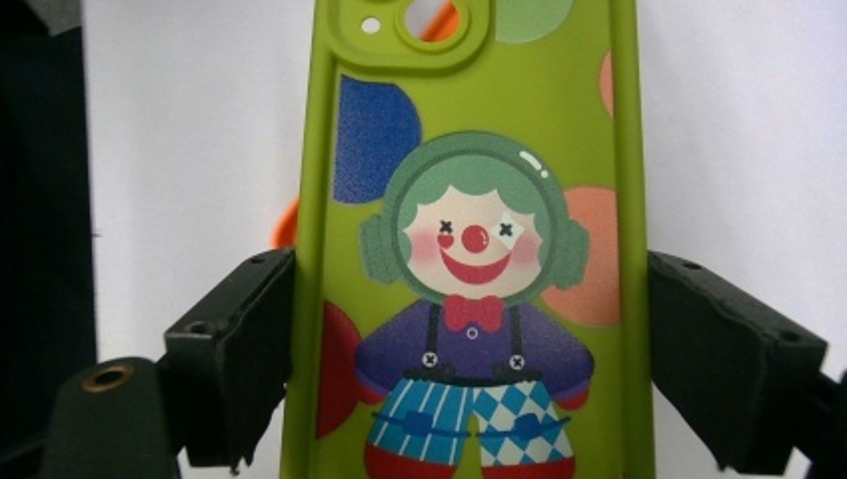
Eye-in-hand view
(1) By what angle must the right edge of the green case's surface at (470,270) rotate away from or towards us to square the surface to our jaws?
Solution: turn it 1° away from us
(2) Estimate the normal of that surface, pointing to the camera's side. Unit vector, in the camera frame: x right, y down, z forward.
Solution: [0.00, -0.16, -0.99]
